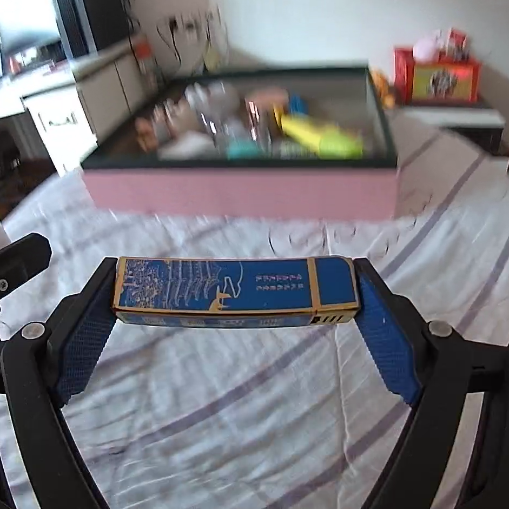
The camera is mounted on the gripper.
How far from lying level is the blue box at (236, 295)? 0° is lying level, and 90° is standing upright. 9°
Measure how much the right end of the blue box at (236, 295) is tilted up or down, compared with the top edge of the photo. down by 2°
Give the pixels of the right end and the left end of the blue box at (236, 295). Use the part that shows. (358, 293) and (113, 285)
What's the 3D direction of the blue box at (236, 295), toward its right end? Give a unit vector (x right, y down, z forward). x=1.00, y=0.02, z=0.01
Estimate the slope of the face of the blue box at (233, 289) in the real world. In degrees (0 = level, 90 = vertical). 15°
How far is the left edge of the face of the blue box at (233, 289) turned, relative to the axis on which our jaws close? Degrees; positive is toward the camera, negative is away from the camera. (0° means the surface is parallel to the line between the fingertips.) -2
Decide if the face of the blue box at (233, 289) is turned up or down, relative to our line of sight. up
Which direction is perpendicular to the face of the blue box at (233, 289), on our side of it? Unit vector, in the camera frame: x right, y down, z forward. x=0.02, y=-0.49, z=-0.87
